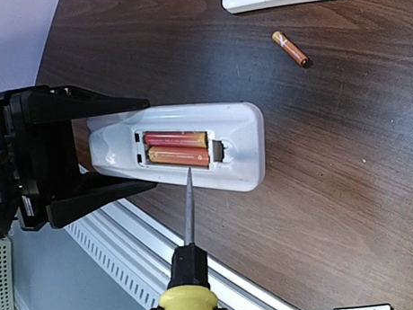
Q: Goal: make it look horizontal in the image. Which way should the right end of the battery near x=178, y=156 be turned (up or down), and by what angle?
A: turn it up by 4°
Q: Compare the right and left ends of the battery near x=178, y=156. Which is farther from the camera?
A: left
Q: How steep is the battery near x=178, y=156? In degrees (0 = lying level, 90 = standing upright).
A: 8°
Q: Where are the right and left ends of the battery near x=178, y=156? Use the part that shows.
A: x=209, y=158 and x=148, y=153
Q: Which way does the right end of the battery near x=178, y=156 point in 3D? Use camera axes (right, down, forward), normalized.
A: [0.89, 0.06, -0.45]
